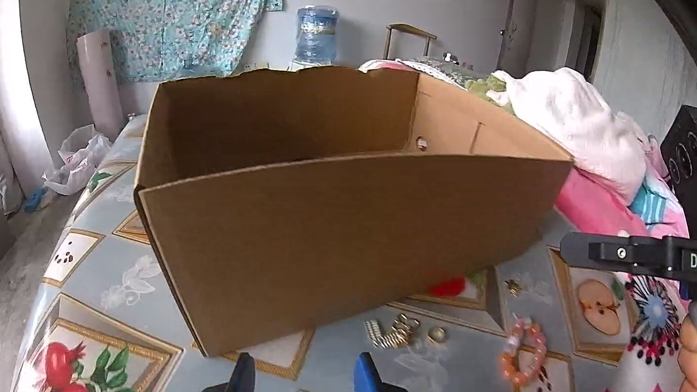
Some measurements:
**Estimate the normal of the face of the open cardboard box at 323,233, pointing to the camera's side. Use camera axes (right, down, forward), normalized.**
(0.45, 0.55, -0.71)

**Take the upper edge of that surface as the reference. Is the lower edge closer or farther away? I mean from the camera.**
farther away

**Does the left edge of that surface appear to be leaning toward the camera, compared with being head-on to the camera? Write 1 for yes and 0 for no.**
1

